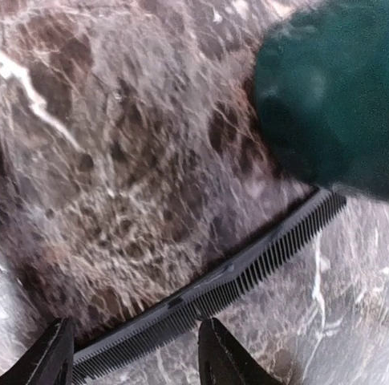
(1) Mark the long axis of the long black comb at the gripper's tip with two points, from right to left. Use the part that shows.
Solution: <339, 191> and <67, 372>
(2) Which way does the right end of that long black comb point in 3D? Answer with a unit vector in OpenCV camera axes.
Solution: (0.81, -0.47, 0.34)
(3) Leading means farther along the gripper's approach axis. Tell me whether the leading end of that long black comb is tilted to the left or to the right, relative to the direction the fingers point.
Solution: Right.
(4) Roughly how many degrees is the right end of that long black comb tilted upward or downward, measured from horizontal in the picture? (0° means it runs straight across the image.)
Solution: Up by 34°.
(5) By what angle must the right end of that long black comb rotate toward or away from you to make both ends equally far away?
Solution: Turn it toward me by 17°.
